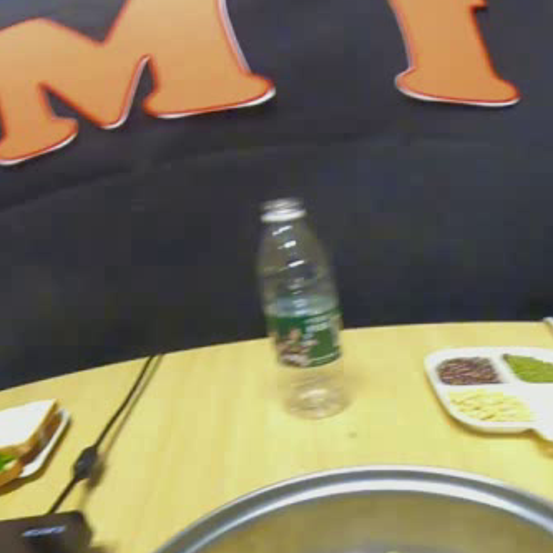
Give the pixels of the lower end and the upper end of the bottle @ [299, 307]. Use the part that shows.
[316, 417] and [278, 199]
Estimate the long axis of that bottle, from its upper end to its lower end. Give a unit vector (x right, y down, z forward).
[0.15, 0.98, 0.10]
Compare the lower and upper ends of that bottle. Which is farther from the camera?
lower
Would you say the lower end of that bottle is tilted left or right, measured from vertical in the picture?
right
